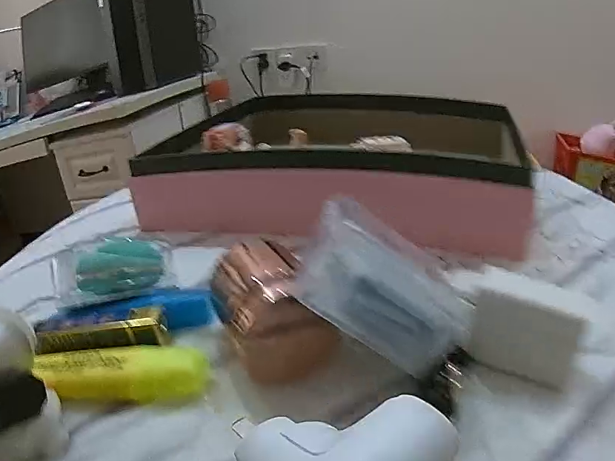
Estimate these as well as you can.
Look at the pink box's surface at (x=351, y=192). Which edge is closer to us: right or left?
right
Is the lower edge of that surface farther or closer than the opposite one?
farther
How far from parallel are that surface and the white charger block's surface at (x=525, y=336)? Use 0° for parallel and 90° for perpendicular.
12 degrees
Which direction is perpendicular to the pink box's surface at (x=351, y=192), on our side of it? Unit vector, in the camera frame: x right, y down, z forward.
x=-0.32, y=0.39, z=-0.87
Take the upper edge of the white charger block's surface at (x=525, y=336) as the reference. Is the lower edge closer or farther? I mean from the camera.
farther
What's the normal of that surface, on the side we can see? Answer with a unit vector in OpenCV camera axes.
x=-0.50, y=0.32, z=-0.81
